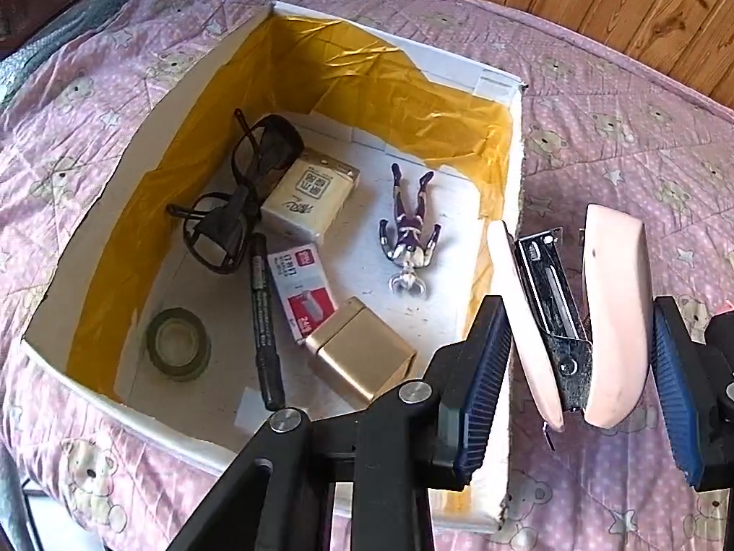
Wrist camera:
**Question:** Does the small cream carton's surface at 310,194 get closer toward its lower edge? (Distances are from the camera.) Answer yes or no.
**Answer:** Yes

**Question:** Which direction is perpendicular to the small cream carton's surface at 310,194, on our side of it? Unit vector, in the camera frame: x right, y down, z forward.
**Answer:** [0.11, -0.48, -0.87]

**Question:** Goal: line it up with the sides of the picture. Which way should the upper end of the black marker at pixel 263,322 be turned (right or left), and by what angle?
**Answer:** Turn it 5 degrees right

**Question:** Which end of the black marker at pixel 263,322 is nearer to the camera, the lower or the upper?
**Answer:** Lower

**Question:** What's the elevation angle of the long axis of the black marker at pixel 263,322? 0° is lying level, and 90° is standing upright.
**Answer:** 9 degrees

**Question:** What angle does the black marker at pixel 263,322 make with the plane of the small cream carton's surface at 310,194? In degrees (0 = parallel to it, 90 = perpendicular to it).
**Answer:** 11 degrees

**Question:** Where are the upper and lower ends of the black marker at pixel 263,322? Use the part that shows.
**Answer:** 259,232 and 276,411

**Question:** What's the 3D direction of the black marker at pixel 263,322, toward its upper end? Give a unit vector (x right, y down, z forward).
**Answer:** [-0.19, -0.76, 0.62]

